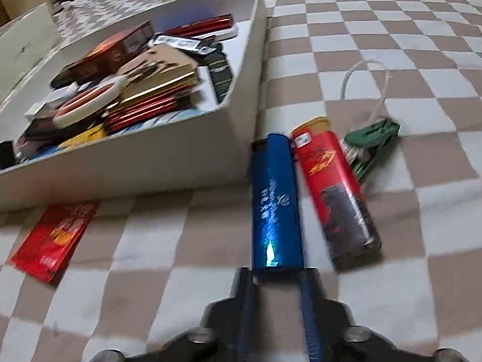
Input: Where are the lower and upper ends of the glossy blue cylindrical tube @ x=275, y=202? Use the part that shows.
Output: x=280, y=272 and x=270, y=132
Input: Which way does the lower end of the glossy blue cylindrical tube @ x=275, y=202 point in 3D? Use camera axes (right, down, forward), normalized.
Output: (-0.01, 0.78, -0.62)
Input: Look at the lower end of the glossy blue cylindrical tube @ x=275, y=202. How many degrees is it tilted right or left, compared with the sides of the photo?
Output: right by 4 degrees
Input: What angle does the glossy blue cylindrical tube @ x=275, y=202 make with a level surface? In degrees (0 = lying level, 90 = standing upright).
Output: 2 degrees
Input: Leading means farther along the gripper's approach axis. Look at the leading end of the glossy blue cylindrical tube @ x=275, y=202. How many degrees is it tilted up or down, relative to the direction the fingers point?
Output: up by 41 degrees
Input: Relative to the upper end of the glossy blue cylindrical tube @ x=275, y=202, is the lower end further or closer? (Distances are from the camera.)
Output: closer
